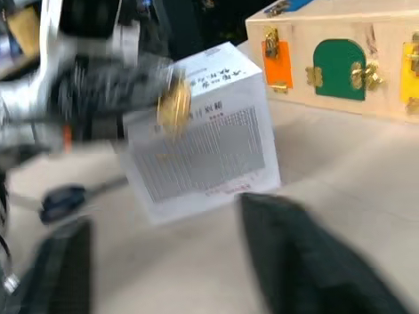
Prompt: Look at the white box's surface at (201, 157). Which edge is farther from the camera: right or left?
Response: Right

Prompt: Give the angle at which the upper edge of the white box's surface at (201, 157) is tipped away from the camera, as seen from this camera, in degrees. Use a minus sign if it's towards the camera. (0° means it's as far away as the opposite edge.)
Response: -26

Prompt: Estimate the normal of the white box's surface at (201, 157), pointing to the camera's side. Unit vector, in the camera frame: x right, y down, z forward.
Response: [0.15, 0.43, -0.89]

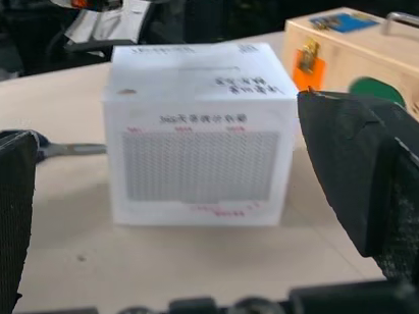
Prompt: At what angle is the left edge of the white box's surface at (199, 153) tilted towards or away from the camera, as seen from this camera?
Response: Towards by 2°

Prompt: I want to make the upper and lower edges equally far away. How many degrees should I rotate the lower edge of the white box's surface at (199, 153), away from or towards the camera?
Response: Turn it towards the camera by 32°

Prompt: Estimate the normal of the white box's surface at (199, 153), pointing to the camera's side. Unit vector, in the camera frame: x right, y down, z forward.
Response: [0.05, 0.54, -0.84]

